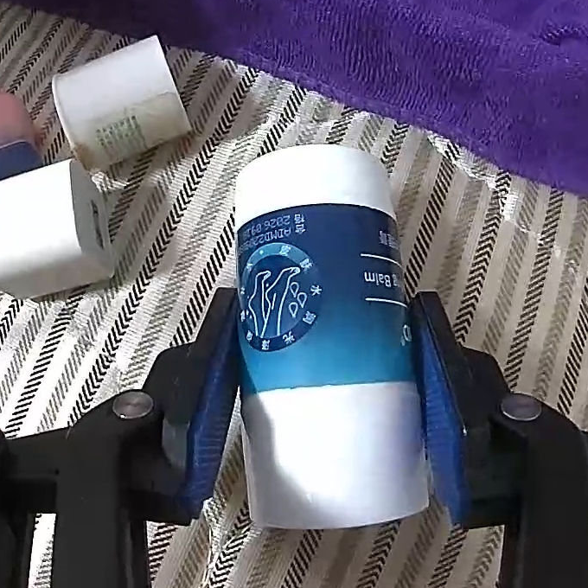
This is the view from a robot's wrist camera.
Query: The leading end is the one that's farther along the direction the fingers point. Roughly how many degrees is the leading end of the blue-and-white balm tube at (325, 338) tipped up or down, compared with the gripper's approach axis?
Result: 48 degrees up
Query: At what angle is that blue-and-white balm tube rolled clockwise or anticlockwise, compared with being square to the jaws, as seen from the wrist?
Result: 3 degrees anticlockwise
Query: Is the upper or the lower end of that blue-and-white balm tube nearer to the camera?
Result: lower
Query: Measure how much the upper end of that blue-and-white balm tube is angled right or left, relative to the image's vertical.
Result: 2 degrees left
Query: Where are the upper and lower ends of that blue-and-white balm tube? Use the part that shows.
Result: (318, 145) and (333, 528)
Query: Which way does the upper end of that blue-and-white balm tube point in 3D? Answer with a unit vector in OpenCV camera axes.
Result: x=-0.02, y=-0.97, z=0.25
